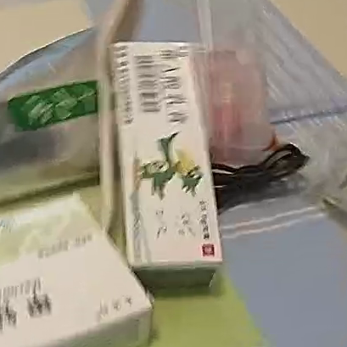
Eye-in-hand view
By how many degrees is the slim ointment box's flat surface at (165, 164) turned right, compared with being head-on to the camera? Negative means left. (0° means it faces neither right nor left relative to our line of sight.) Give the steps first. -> Normal (right, down, forward): [0.10, -0.56, -0.82]
Result: 6
